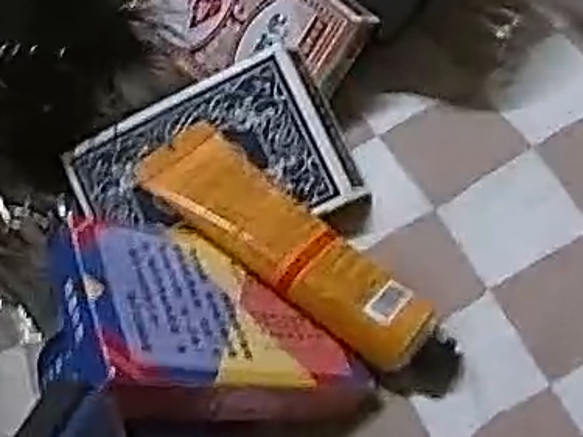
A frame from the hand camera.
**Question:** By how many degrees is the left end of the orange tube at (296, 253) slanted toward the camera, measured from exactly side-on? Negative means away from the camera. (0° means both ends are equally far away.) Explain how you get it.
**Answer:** Ends: left (157, 143); right (438, 361)
Axis, right to left (right, down, forward): x=-0.77, y=-0.60, z=0.20
Result: -11

